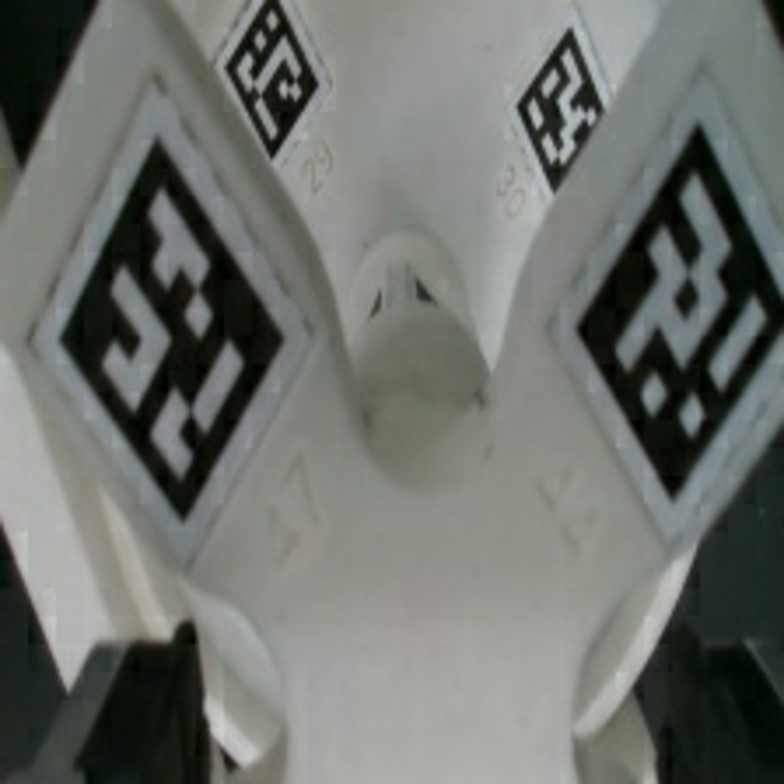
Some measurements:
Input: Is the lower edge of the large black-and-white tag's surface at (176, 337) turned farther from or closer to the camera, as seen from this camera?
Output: farther from the camera
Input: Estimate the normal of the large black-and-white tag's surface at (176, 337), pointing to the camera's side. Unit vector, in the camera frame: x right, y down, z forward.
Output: [-0.02, 0.34, -0.94]
